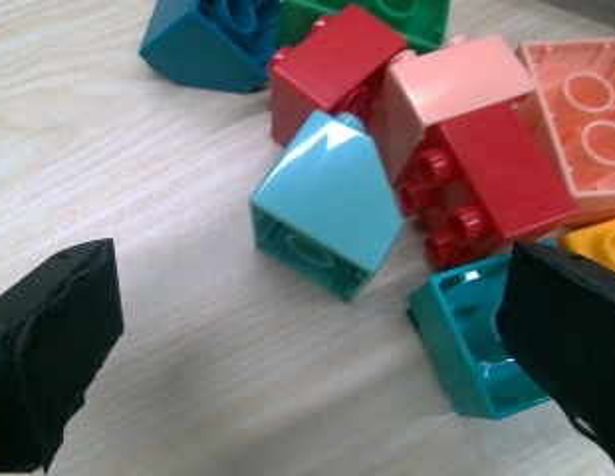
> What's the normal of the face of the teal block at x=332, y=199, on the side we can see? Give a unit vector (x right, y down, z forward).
x=0.05, y=-0.33, z=-0.94
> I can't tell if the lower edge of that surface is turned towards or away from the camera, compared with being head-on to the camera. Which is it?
Towards
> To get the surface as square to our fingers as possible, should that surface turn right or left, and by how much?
Turn it right by 2°
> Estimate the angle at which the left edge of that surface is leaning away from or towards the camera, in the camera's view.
Towards by 6°
